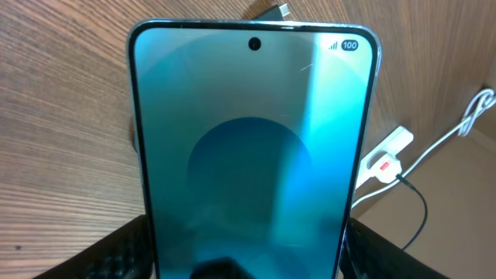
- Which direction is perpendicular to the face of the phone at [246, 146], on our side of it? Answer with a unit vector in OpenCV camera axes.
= (0.01, 0.35, -0.94)
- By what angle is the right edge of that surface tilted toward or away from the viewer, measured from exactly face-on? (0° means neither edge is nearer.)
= 0 deg
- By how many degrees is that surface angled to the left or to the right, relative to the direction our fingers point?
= Right by 1 deg
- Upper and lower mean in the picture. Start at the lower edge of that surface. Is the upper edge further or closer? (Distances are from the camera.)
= Closer
